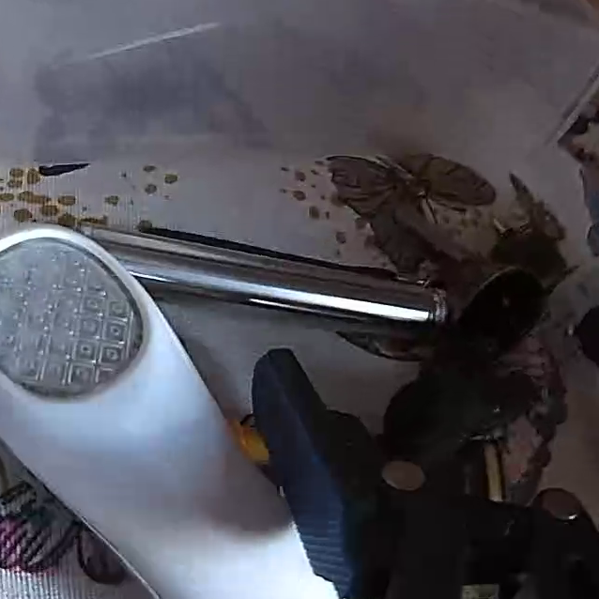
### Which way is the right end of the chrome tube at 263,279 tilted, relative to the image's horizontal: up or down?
down

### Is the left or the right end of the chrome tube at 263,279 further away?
the right end

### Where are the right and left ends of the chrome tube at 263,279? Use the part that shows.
451,314 and 74,241

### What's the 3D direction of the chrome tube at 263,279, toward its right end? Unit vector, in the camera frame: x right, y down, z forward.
(0.92, 0.18, 0.35)

